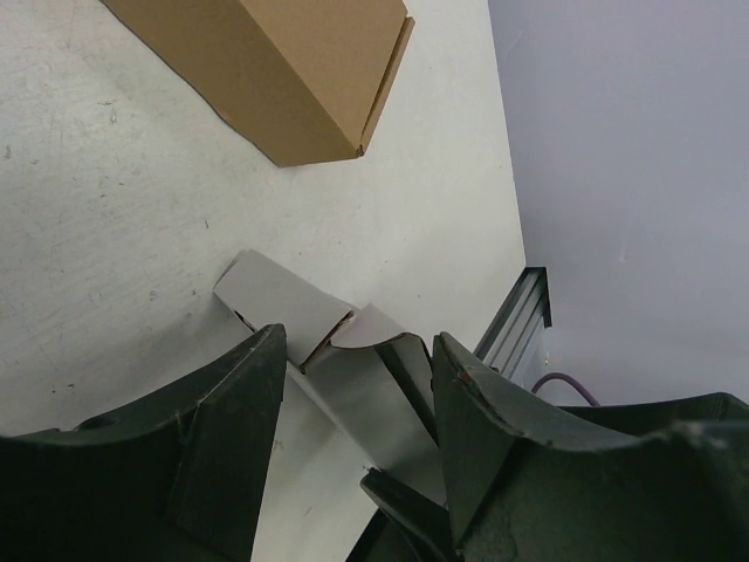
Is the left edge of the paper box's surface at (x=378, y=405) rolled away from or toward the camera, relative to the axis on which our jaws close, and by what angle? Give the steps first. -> Normal (right, down, forward): x=0.47, y=0.28, z=-0.84
Line between the fingertips: x=1.00, y=0.01, z=-0.01
Result: toward the camera by 28°
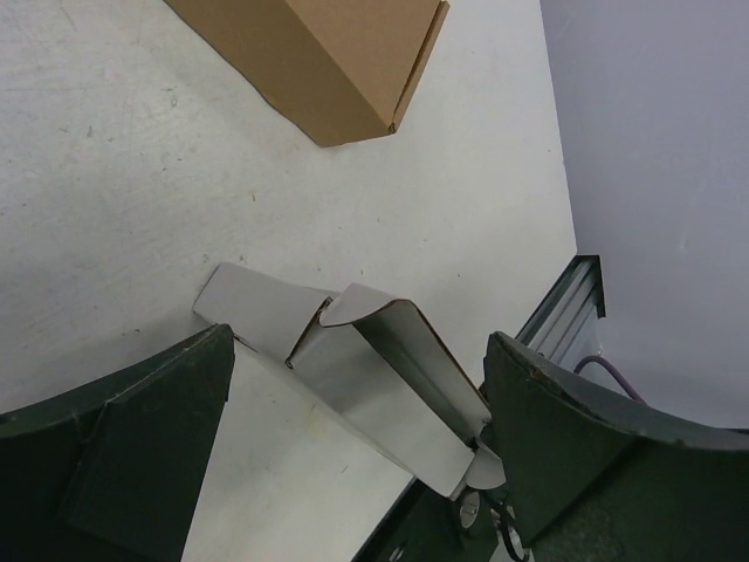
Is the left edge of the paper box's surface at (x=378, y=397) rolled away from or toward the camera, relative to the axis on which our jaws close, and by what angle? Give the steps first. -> Normal (right, down, forward): x=0.57, y=0.26, z=-0.78
Line between the fingertips: x=1.00, y=0.01, z=-0.01
Result: toward the camera by 35°
